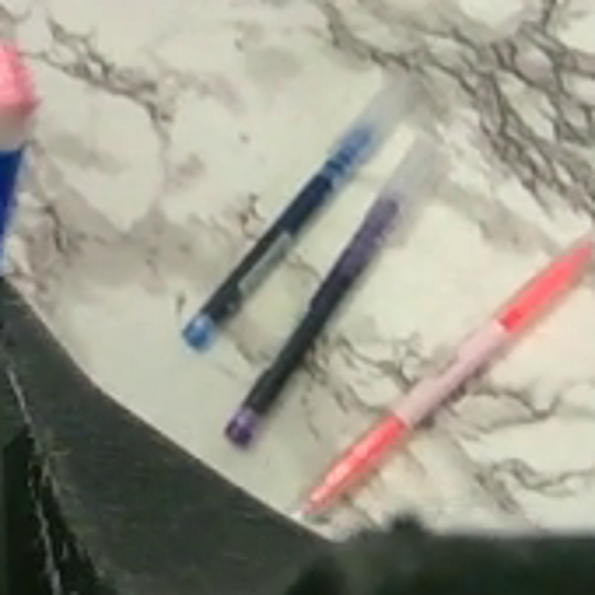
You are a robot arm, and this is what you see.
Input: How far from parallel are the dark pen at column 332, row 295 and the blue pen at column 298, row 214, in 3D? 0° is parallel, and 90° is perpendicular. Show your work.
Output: Ends: upper column 432, row 146; lower column 232, row 442
Axis, lower to upper (right, down, forward): x=0.52, y=-0.77, z=0.37
Other ends: upper column 411, row 82; lower column 188, row 343
Other axis, lower to upper: x=0.60, y=-0.73, z=0.33
Result: 6°.
